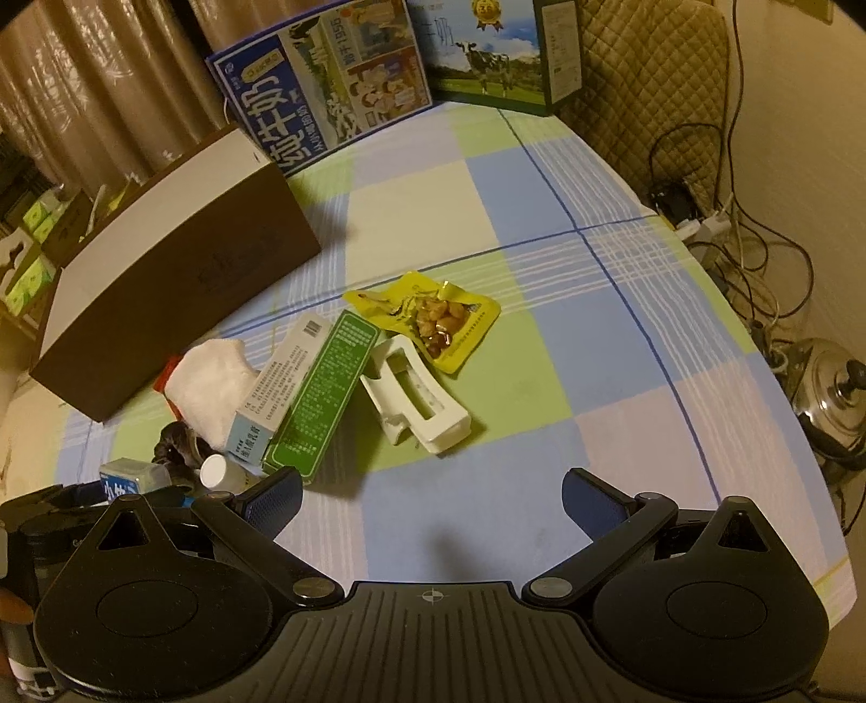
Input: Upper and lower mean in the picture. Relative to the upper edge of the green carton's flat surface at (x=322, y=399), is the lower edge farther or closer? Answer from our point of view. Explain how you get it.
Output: Normal (right, down, forward): (0.43, -0.36, -0.83)
Result: Closer.
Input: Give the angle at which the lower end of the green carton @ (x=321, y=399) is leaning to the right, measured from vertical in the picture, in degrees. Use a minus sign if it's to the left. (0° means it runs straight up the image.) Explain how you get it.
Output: Ends: lower (x=282, y=480); upper (x=363, y=318)
Result: -26
